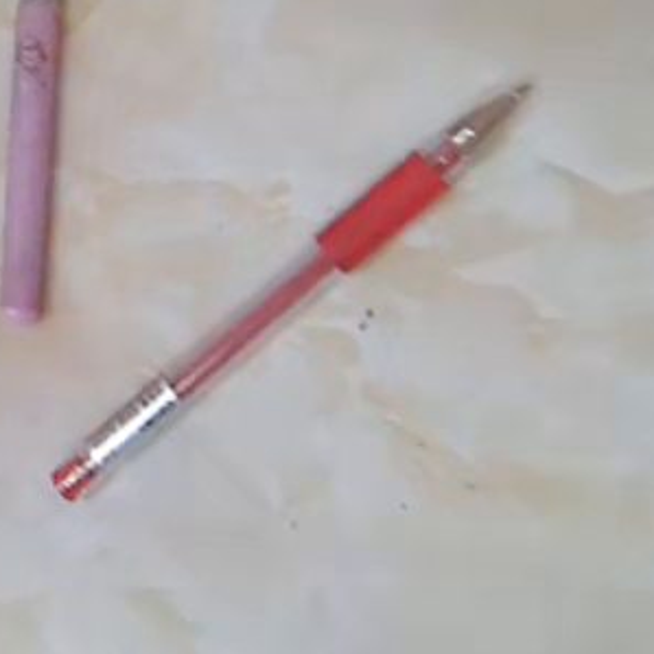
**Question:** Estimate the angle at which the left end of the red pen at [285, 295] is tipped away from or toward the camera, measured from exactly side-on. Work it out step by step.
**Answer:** Ends: left [54, 491]; right [528, 88]
Axis, right to left (right, down, forward): [-0.75, 0.63, 0.18]
Result: Away from the camera by 11°

